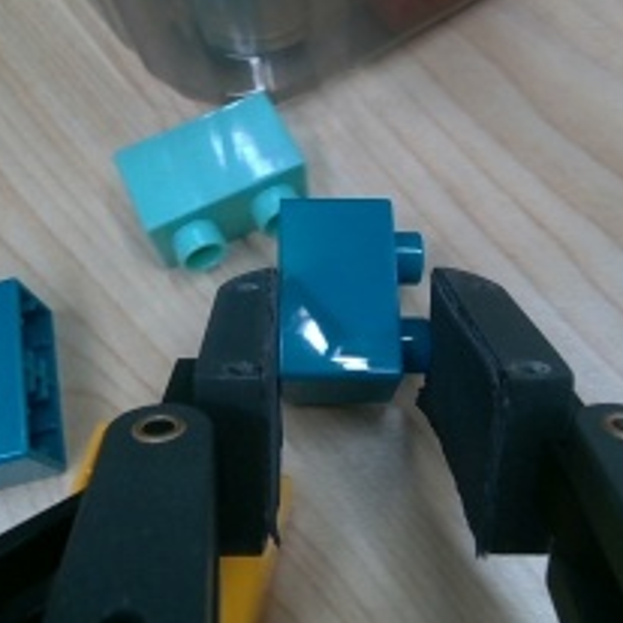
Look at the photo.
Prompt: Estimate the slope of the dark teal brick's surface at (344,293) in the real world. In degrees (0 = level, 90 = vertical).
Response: 2 degrees

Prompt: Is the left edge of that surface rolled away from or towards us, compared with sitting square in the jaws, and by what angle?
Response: away by 3 degrees

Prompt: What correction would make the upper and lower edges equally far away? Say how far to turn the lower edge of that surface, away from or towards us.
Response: turn it away from us by 24 degrees

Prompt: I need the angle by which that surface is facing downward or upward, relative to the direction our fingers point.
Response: up by 42 degrees

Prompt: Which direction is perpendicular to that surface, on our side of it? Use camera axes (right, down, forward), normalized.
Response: x=-0.03, y=-0.37, z=-0.93

